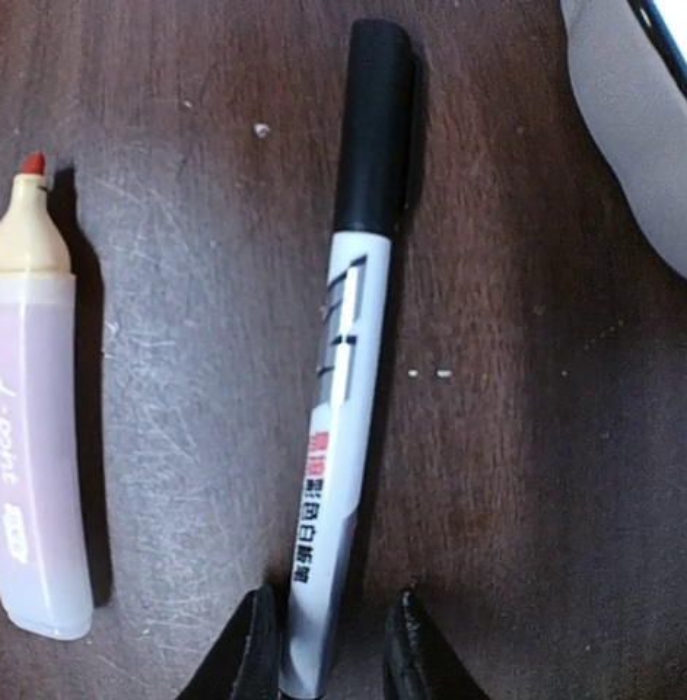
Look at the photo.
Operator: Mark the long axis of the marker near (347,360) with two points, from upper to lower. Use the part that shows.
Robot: (386,21) and (299,699)
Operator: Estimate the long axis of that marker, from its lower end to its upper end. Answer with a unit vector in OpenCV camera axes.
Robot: [0.13, -0.99, -0.06]
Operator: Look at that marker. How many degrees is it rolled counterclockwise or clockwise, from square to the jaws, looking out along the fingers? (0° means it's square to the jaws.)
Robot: 9 degrees clockwise.
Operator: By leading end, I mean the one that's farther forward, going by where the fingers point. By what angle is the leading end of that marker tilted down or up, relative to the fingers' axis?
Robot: 70 degrees up.
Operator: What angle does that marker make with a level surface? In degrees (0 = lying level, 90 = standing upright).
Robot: 0 degrees.
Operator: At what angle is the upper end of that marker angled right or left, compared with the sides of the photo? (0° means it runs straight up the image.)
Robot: 7 degrees right.
